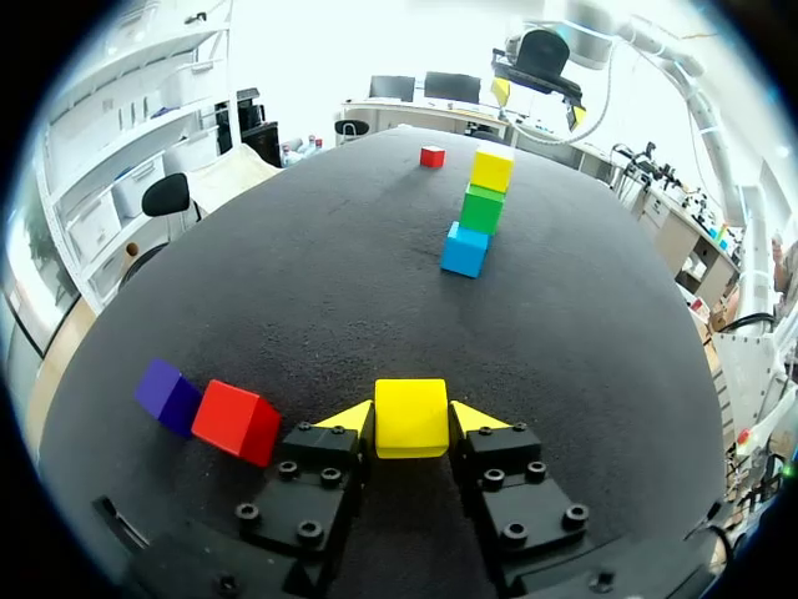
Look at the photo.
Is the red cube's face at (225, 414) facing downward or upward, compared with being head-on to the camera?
up
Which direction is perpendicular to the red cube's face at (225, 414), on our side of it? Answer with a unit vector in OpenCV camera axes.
x=0.06, y=-0.71, z=-0.70
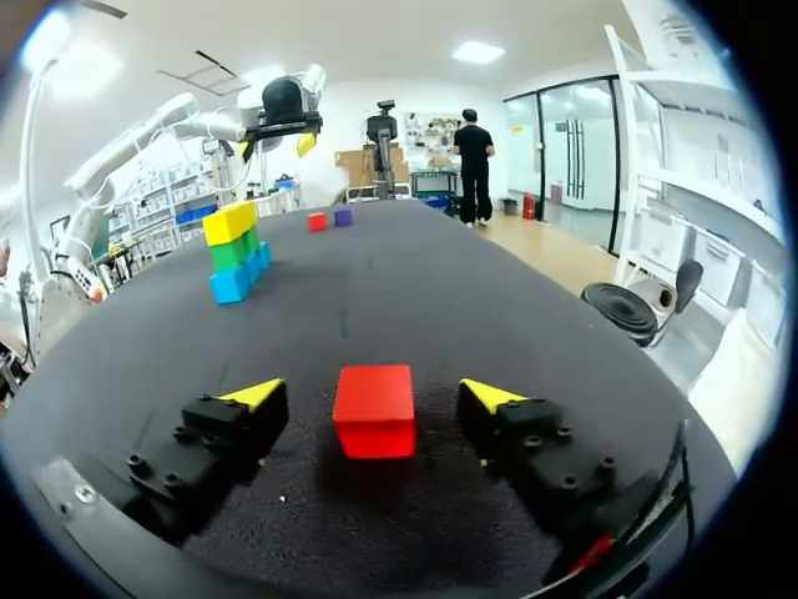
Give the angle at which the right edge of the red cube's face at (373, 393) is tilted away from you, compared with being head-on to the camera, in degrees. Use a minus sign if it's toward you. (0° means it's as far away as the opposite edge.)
-5
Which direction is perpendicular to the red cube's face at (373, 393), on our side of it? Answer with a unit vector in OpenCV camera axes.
x=-0.02, y=-0.89, z=-0.45
